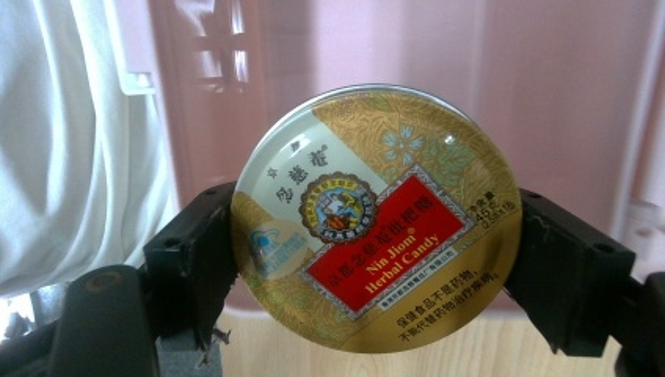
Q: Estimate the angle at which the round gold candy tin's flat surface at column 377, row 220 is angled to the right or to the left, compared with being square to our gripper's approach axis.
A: 3 deg to the left
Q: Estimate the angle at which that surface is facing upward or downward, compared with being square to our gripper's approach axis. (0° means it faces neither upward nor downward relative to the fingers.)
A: 0 deg
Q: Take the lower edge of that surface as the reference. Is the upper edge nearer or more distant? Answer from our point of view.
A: Nearer
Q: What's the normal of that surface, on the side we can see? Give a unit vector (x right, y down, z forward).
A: (-0.05, 0.30, -0.95)
